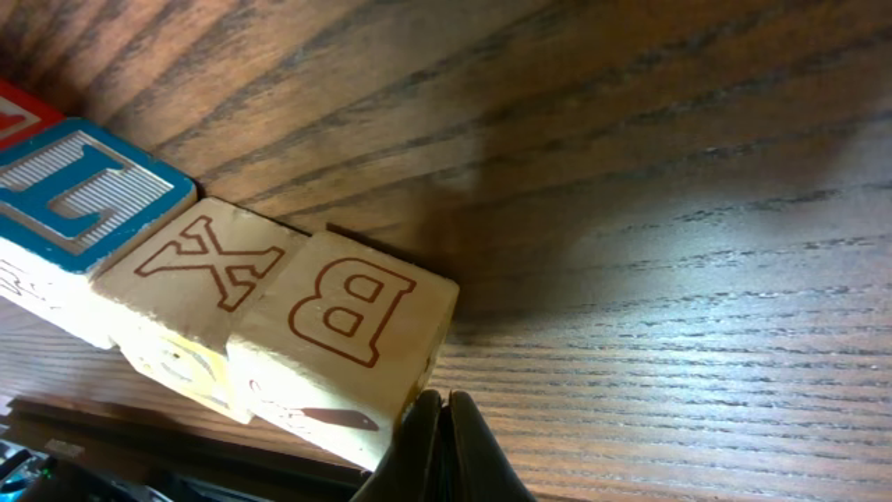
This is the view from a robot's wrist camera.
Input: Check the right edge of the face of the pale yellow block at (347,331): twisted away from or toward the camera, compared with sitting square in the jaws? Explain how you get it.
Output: Normal (right, down, forward): [0.15, -0.63, -0.76]
Line between the fingertips: [1.00, 0.01, 0.00]
Result: away
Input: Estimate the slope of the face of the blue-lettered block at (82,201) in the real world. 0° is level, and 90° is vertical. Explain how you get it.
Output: Normal (right, down, forward): [0.37, -0.49, -0.79]
Up: [-0.33, 0.64, -0.69]
Result: 84 degrees
